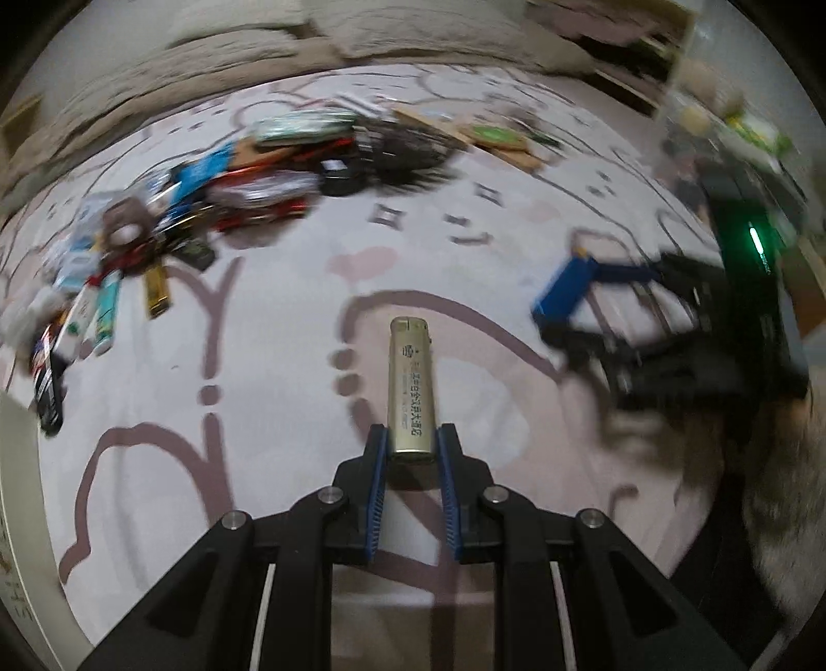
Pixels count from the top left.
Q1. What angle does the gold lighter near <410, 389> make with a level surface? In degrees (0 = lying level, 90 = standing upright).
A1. 14°

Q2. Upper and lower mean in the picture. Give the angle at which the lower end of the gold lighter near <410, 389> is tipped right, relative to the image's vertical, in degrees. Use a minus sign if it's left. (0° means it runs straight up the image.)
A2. 1

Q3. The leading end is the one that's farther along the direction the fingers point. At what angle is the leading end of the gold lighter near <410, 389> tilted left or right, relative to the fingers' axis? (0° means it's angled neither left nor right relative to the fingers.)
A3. left by 1°

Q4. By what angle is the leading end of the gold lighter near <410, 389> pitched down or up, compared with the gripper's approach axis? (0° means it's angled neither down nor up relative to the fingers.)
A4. up by 32°

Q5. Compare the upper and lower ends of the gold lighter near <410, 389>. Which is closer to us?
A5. the lower end

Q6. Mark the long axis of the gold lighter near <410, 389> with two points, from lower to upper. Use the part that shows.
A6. <411, 461> and <409, 317>

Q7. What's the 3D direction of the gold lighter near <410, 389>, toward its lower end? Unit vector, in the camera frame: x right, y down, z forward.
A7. x=0.02, y=0.69, z=-0.72

